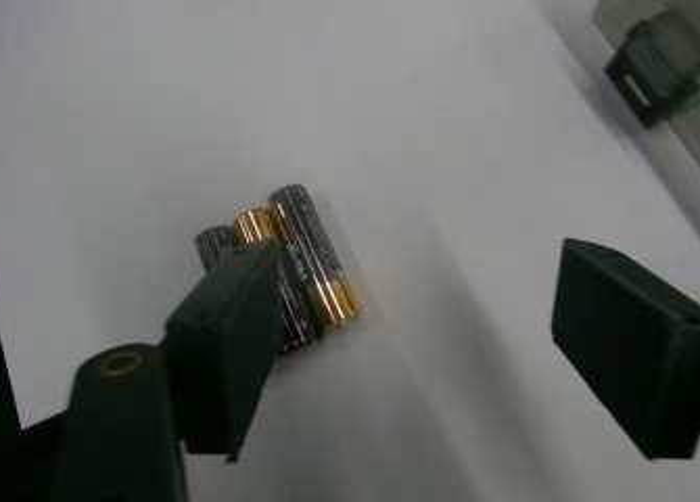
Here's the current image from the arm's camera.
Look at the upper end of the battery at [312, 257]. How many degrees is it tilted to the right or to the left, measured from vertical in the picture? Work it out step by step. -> Ends: upper [280, 189]; lower [345, 324]
Result: 26 degrees to the left.
